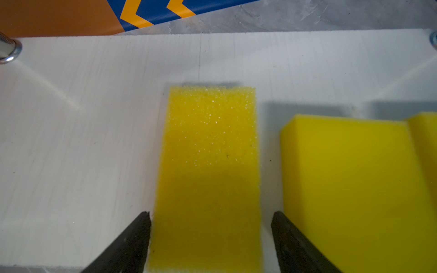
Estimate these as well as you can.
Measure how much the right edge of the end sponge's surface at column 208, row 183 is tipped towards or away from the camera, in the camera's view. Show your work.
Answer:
Normal (right, down, forward): x=-0.01, y=-0.28, z=-0.96
Result: 4° towards
